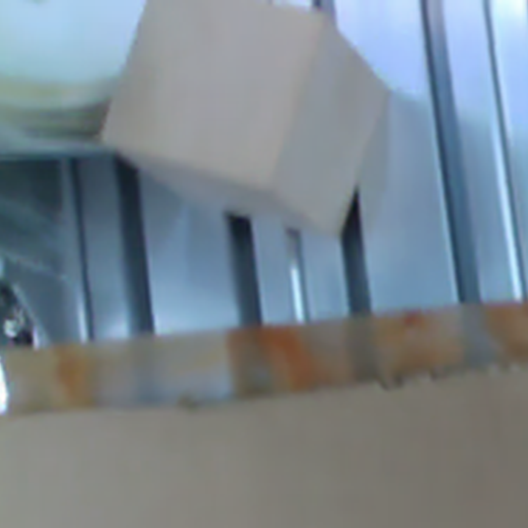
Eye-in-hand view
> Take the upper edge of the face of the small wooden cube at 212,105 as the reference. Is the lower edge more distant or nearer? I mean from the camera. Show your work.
Normal (right, down, forward): [-0.38, -0.21, -0.90]
Result: nearer
